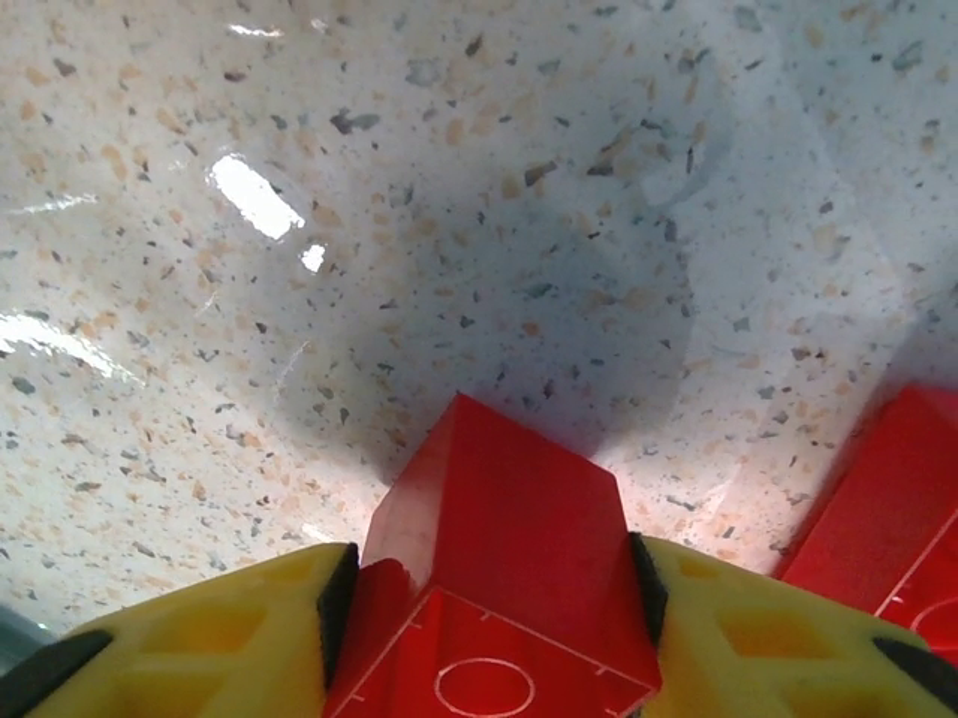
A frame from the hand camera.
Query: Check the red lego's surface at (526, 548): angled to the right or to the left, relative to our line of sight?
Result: to the right
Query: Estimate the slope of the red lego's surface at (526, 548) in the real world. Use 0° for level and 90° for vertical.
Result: 87 degrees
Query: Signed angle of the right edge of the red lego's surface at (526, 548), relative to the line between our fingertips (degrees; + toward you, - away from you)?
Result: -29
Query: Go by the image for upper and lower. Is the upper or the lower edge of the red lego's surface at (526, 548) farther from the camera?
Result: the upper edge
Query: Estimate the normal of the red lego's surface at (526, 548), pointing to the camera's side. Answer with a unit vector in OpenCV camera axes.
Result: (0.48, -0.74, -0.48)
